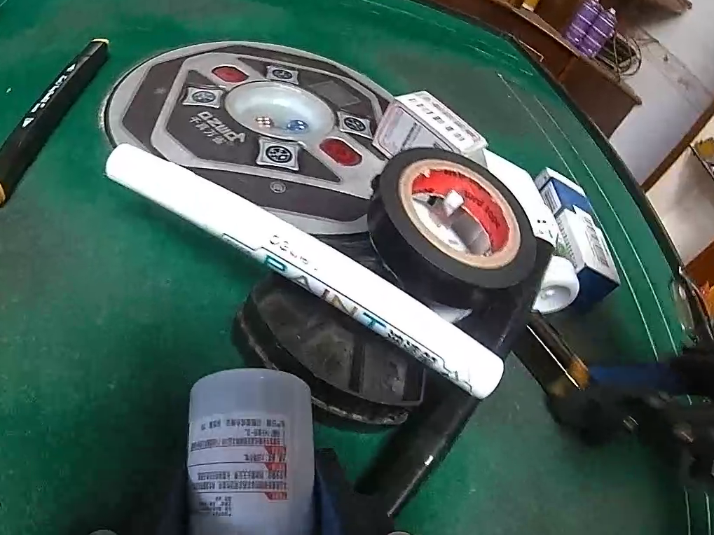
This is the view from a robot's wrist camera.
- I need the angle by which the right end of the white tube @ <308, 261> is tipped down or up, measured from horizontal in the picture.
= Down by 31 degrees
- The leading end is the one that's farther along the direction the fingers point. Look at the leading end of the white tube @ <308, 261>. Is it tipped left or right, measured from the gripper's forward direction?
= Left
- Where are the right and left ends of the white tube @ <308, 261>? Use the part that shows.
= <496, 385> and <110, 154>
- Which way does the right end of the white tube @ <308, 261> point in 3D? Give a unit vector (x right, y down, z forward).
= (0.85, 0.52, 0.00)
